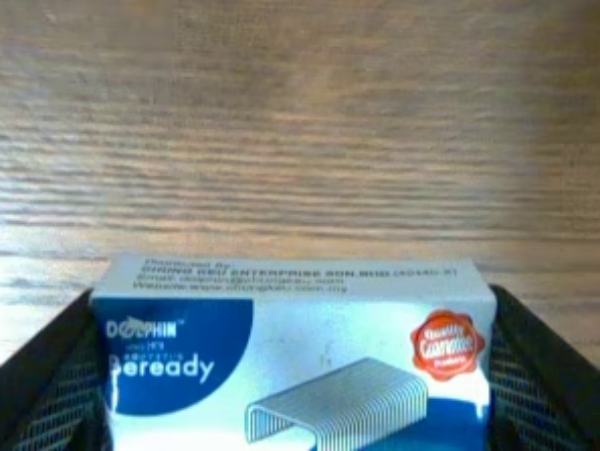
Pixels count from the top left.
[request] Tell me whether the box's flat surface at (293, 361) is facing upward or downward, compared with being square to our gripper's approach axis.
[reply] Upward
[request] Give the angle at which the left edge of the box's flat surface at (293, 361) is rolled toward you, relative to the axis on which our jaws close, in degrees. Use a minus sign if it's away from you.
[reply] -1
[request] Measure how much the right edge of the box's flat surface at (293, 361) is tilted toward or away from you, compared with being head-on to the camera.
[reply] Toward me by 1°
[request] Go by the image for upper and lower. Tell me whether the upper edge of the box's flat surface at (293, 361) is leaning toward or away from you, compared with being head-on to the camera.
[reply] Toward me
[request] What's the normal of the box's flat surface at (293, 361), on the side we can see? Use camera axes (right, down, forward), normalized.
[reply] x=-0.01, y=0.28, z=-0.96
